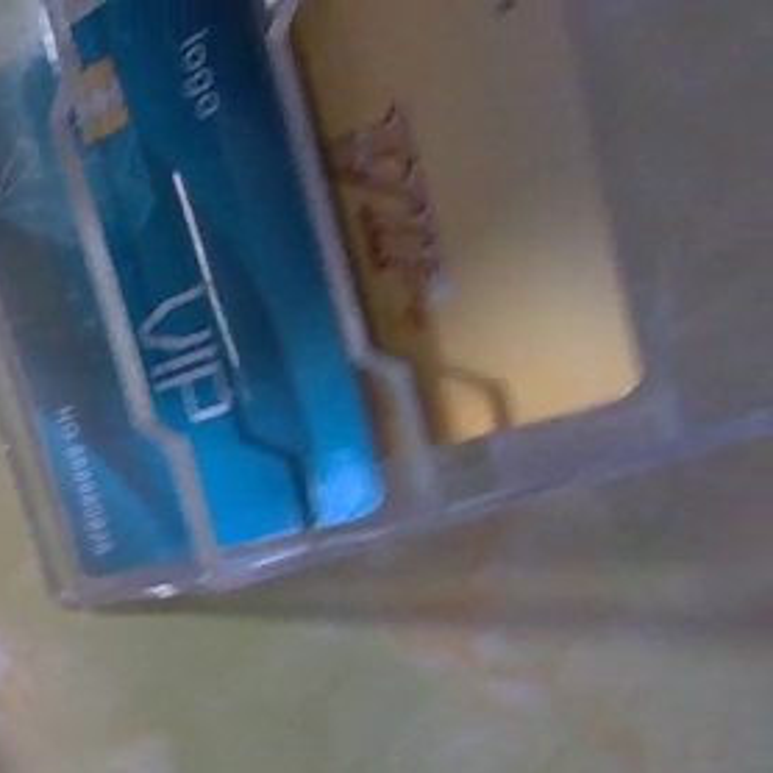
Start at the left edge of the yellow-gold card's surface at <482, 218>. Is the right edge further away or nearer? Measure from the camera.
Nearer.
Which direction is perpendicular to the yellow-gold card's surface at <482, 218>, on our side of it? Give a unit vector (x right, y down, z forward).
[-0.23, 0.09, -0.97]
